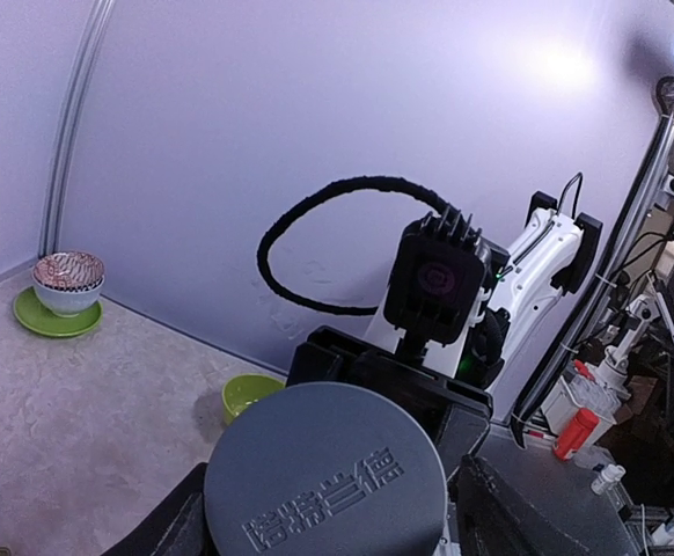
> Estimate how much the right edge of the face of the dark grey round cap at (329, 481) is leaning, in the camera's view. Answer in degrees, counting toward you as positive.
6
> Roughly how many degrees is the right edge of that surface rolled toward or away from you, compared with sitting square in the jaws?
4° toward me
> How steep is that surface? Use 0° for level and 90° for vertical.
49°
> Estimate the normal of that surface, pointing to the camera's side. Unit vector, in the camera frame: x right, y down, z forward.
[-0.09, -0.44, -0.89]
